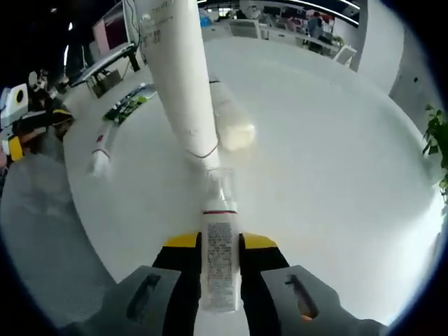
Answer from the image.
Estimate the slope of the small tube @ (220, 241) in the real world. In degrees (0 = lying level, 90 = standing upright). 4 degrees.
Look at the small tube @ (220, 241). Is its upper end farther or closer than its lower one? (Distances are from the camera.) Farther.
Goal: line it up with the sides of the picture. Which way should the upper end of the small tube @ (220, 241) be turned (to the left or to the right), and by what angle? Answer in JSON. {"turn": "right", "degrees": 1}
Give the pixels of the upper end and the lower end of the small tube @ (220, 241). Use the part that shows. (219, 169) and (221, 312)
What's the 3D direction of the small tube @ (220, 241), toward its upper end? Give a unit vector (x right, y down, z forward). x=-0.02, y=-0.81, z=0.59
